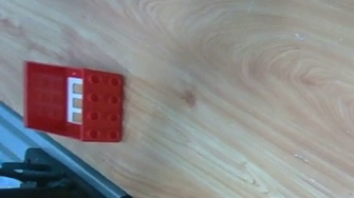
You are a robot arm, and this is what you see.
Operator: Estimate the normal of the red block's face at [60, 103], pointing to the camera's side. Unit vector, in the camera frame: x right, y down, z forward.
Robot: (-0.80, -0.07, -0.59)
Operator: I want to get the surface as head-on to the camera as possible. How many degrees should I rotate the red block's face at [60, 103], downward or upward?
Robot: turn it 5 degrees down
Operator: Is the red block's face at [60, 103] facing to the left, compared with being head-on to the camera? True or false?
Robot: true
